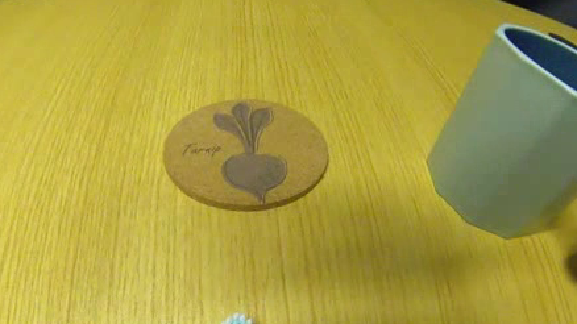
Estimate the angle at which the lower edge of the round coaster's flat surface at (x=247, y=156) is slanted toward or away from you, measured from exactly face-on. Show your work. Normal (right, down, forward): x=0.11, y=-0.73, z=-0.68
Result: Toward by 48 deg
